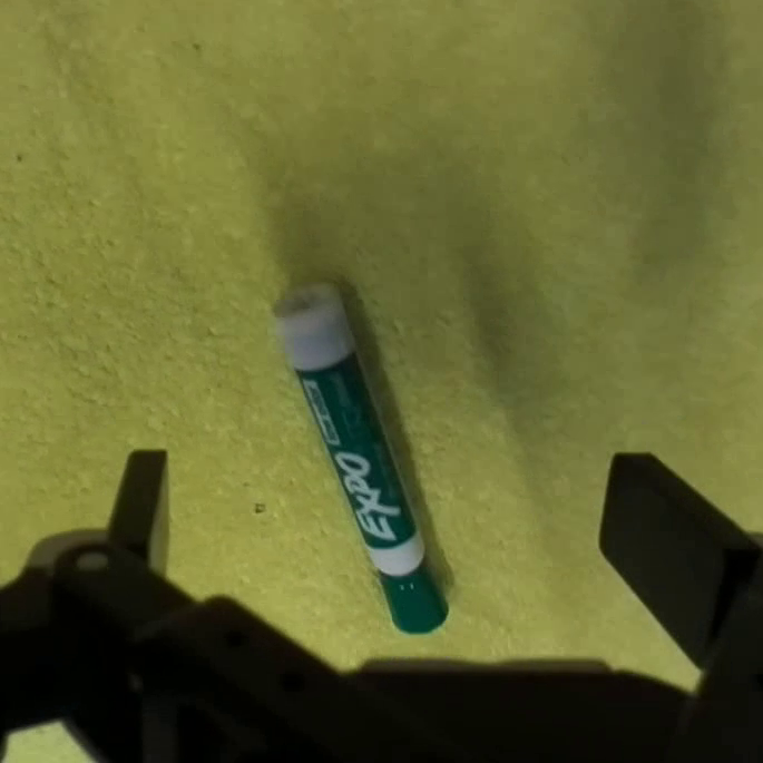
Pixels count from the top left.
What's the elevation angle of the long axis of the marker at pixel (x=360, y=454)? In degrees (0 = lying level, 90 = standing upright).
1°

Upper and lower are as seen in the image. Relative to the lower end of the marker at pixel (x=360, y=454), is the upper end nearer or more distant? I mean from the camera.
Nearer

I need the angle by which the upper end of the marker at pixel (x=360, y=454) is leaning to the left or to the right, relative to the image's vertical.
To the left by 20°

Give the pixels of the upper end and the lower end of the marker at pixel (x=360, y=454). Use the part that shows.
(x=300, y=287) and (x=424, y=634)

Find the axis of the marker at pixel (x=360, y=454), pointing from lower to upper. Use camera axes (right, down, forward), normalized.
[-0.27, -0.84, -0.48]

